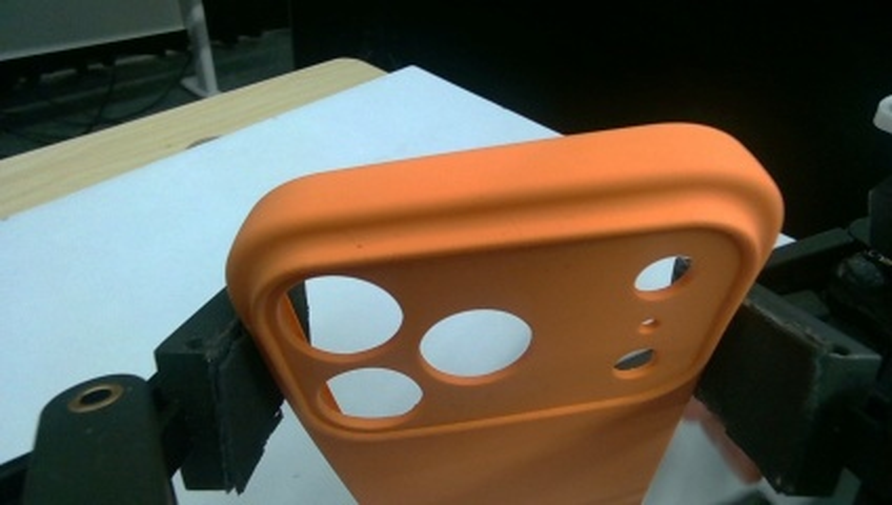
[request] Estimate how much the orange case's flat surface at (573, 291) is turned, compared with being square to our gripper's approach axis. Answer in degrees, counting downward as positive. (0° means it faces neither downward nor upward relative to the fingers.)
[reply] 21
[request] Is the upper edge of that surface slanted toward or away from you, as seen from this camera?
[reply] Toward me.
